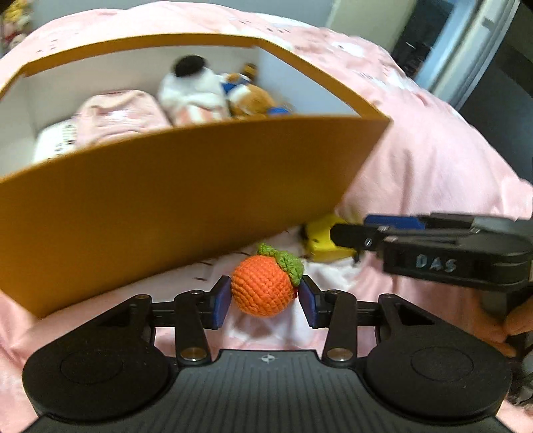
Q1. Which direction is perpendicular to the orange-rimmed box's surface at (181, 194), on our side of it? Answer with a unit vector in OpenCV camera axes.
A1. [0.52, 0.73, -0.45]

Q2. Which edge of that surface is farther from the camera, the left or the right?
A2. right

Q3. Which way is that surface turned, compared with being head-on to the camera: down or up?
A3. down

